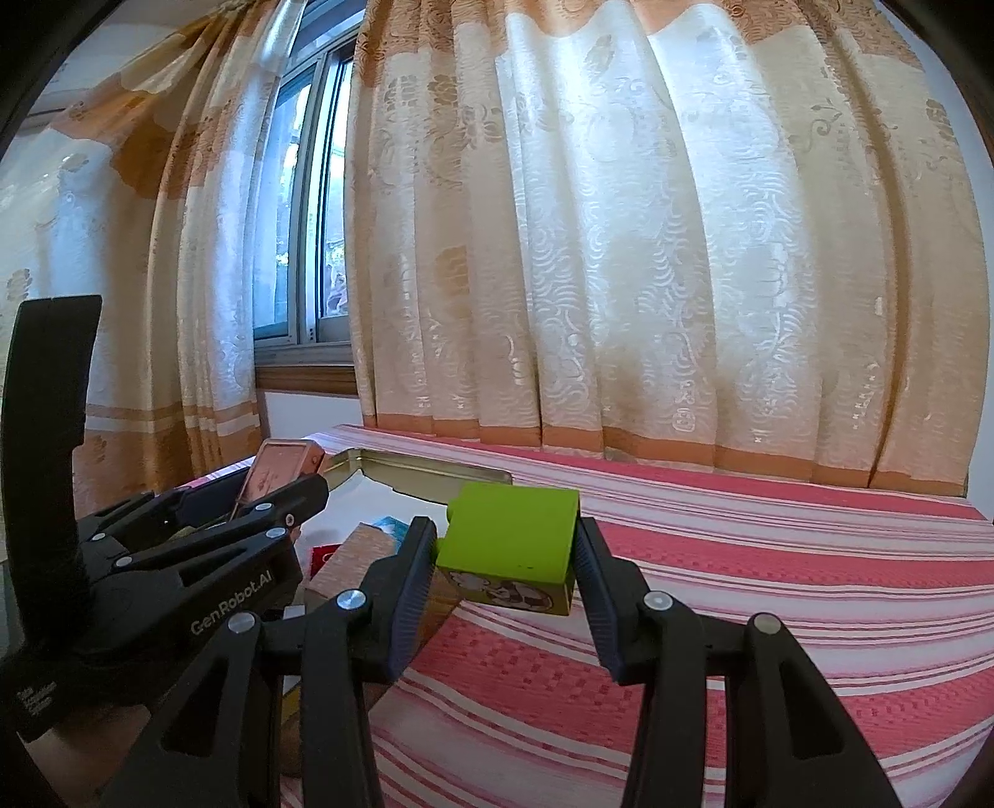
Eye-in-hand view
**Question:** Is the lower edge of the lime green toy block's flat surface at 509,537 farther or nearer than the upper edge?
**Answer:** Nearer.

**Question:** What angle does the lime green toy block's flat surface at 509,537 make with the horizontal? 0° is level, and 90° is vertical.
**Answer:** 30°.

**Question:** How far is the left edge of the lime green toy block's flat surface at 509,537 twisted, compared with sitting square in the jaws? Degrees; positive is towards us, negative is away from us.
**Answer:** -5

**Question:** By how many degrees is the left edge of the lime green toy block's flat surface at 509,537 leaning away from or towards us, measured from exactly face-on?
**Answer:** 5° away.

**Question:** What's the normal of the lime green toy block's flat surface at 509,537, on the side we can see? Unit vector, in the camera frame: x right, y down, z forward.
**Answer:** [-0.10, -0.73, -0.68]

